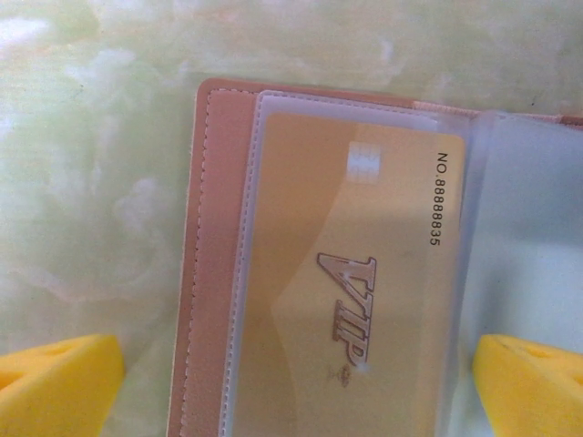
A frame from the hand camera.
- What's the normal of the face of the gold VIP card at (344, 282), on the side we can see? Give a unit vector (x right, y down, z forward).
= x=0.04, y=-0.06, z=-1.00
